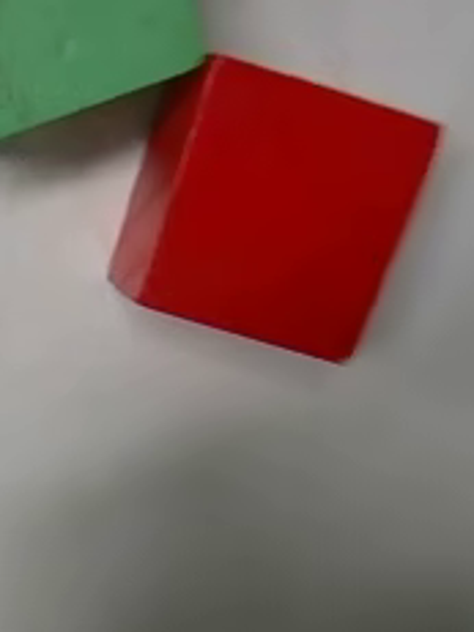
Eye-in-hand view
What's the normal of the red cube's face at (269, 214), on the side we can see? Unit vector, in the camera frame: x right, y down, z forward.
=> x=0.28, y=0.15, z=-0.95
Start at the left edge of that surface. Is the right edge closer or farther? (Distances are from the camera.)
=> Farther
